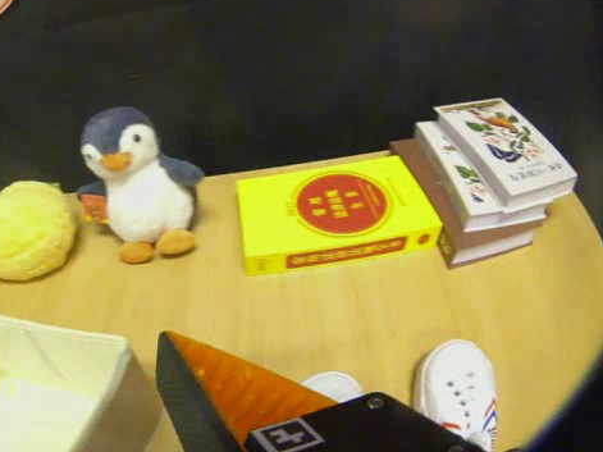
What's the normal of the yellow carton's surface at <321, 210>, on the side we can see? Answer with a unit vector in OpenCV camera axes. x=0.01, y=-0.73, z=-0.69
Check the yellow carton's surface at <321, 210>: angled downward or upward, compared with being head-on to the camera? upward
